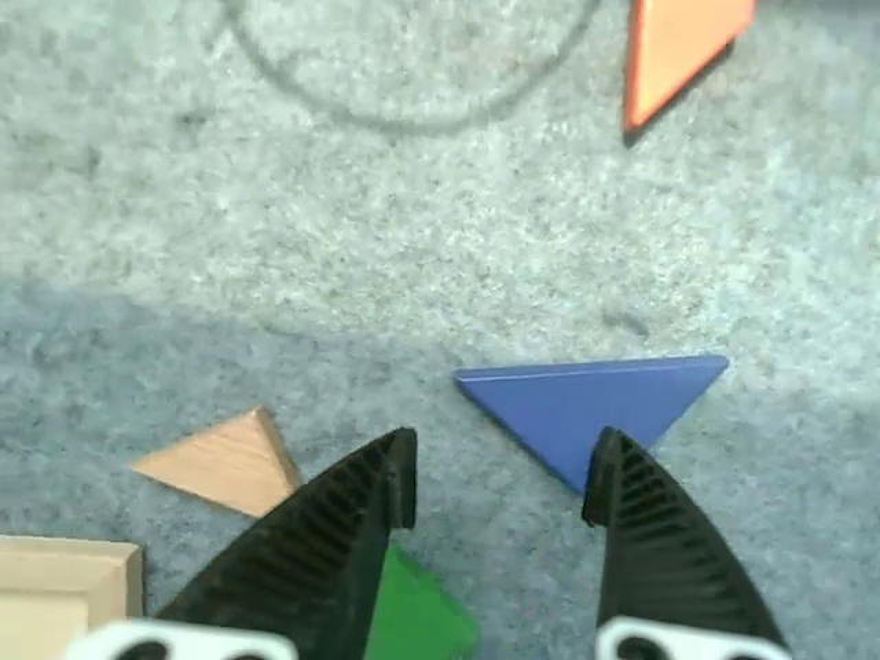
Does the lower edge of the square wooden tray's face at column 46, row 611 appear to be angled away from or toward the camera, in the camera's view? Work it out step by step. Normal (right, down, forward): [-0.02, 0.13, -0.99]
Result: away
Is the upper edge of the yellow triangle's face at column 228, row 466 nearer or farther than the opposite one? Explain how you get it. Normal (right, down, forward): [0.01, 0.08, -1.00]
Result: nearer
